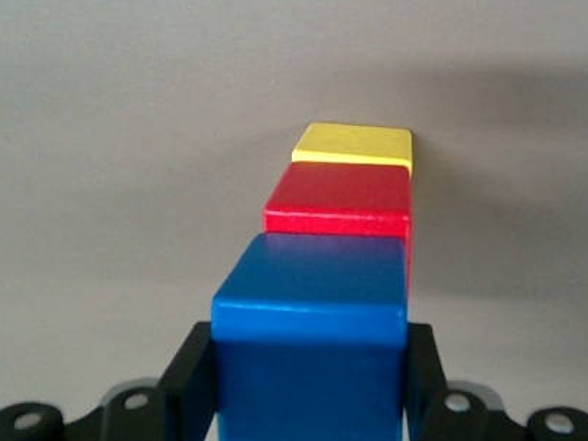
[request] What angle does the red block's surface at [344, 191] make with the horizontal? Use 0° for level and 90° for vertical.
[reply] 90 deg.
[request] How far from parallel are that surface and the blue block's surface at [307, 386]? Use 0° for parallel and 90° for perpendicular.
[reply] 81 deg.
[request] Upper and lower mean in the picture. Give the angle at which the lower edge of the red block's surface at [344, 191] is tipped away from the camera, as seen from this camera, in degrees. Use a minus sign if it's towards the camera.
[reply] -69
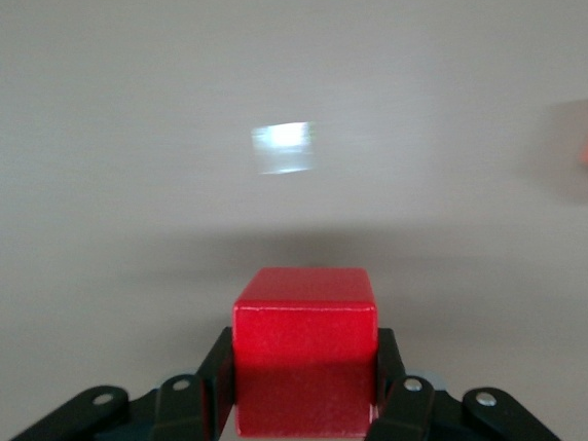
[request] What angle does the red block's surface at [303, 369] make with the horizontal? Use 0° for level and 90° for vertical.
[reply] 3 deg.
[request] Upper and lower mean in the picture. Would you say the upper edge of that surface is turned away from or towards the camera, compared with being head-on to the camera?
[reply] Towards.
